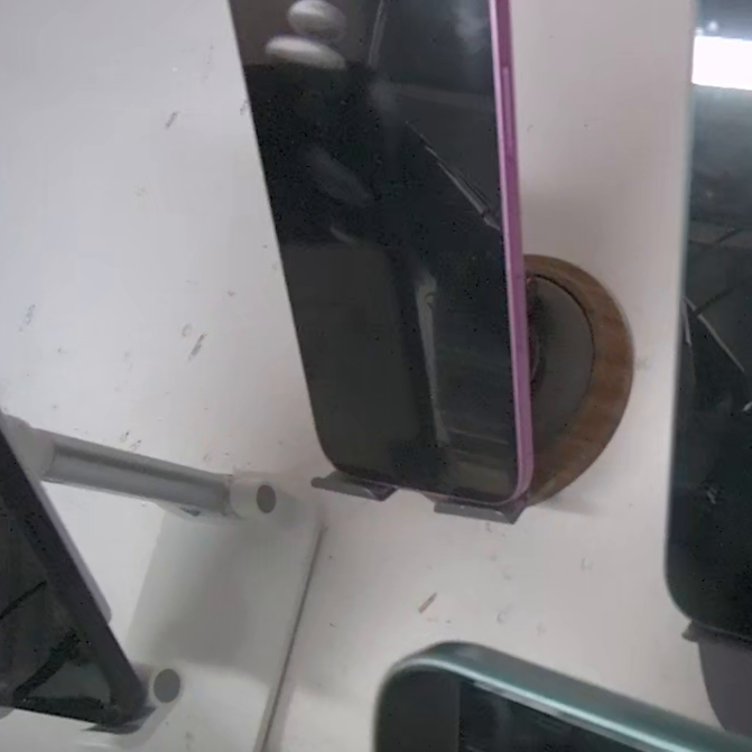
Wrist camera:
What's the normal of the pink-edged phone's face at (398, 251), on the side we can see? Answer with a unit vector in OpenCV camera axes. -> (-0.57, 0.27, -0.77)
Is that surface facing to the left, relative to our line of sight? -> Yes.
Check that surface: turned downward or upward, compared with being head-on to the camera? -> Down.
